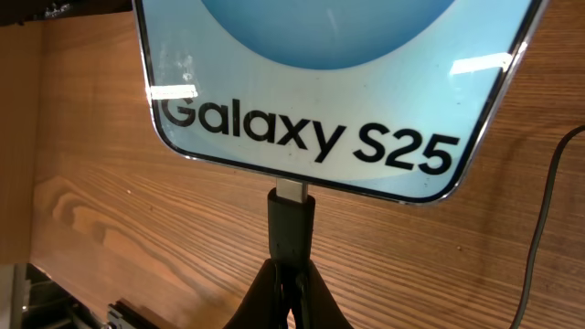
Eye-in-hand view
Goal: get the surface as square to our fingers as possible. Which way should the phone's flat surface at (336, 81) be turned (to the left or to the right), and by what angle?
Turn it 14 degrees to the right
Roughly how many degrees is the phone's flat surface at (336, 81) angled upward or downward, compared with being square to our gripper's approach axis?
1 degree downward
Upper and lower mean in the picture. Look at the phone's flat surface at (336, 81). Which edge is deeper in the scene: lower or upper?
The lower edge
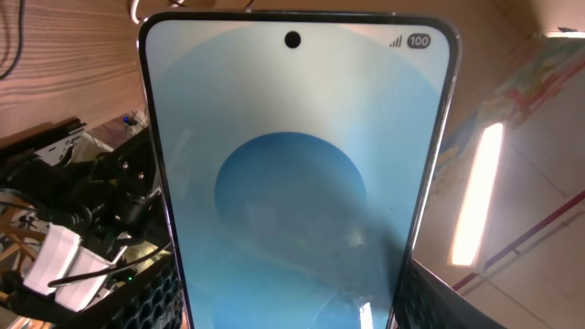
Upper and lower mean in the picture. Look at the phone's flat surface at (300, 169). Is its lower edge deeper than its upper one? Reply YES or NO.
YES
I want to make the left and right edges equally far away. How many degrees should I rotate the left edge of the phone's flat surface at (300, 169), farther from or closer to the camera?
Turn it 2 degrees closer to the camera
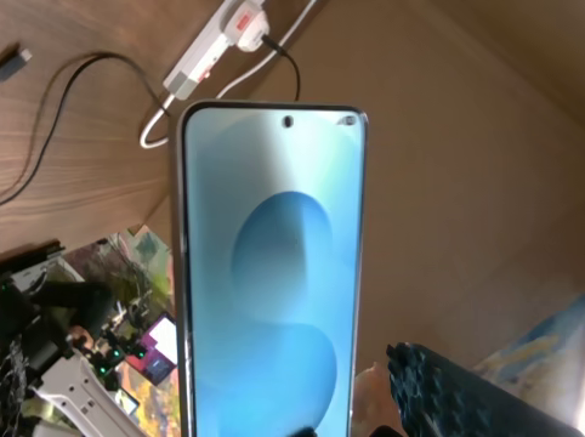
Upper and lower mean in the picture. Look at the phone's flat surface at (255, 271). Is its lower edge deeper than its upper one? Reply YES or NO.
YES
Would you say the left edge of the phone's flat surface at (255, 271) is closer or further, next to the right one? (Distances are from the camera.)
Closer
